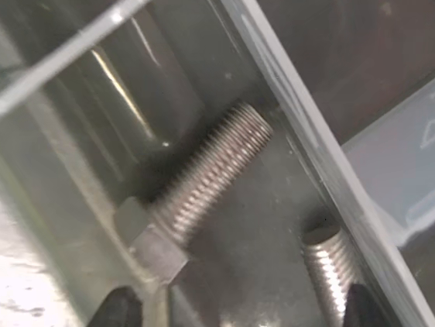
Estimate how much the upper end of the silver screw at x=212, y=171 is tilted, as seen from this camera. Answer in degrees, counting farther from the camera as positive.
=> 0
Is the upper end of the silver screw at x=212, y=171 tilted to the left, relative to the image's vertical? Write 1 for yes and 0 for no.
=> 0
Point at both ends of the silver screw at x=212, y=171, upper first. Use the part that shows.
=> x=257, y=111 and x=165, y=233
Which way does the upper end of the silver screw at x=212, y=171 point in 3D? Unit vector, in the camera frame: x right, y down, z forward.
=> [0.64, -0.77, 0.01]
